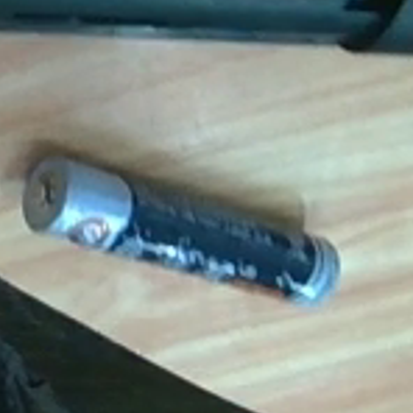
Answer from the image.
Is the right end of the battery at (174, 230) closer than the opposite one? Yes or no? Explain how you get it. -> Ends: right (338, 279); left (25, 186)
Axis, left to right (right, down, forward): [0.75, 0.23, 0.62]
Result: No
